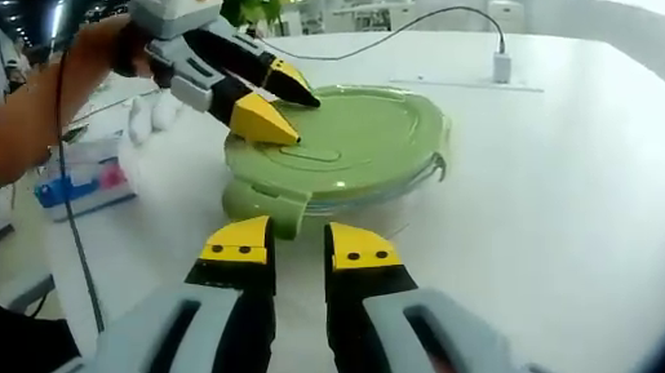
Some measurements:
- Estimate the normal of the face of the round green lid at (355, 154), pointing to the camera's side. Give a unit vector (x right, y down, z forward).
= [-0.15, -0.77, -0.62]
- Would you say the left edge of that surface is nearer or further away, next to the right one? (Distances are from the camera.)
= further away
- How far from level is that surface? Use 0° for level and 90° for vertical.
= 3°
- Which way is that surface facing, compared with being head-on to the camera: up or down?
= up
